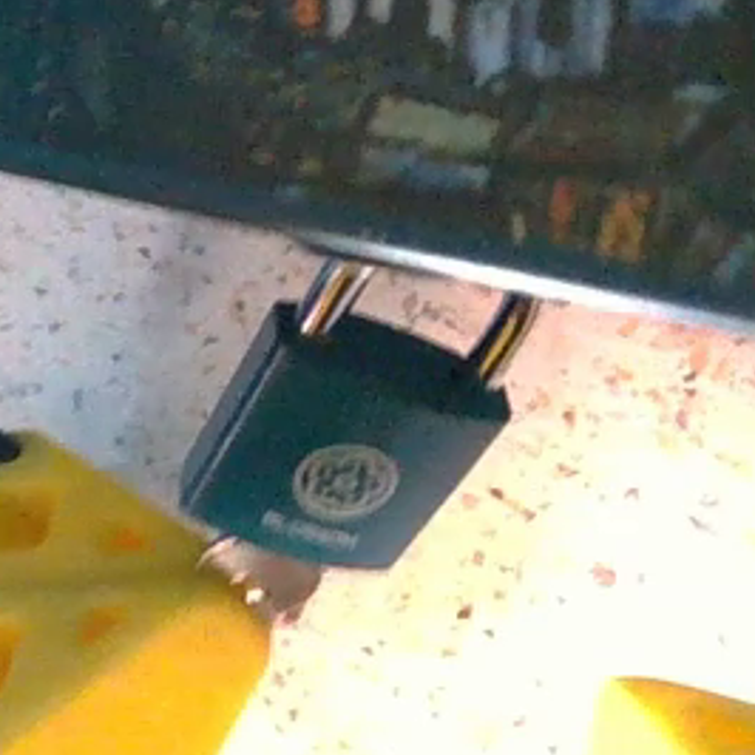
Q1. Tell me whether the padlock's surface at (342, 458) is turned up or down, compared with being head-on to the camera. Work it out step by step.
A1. Normal (right, down, forward): x=0.02, y=0.54, z=-0.84
Result: Down

